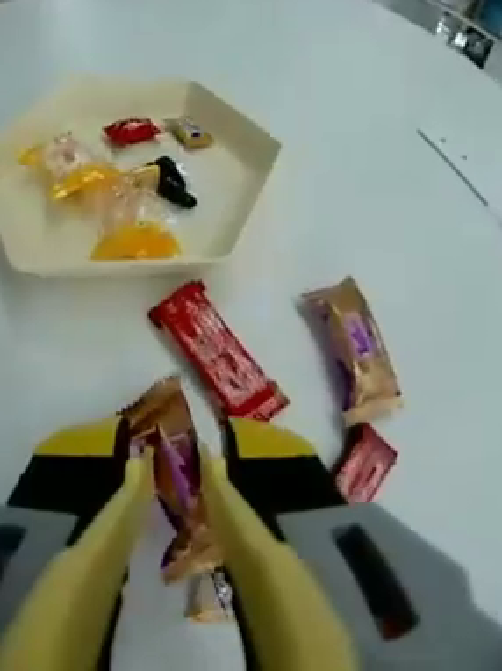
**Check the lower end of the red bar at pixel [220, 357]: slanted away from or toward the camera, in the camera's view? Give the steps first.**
Ends: lower [268, 420]; upper [172, 294]
Axis, upper to lower (right, down, forward): (0.62, 0.77, -0.15)
Result: Toward.

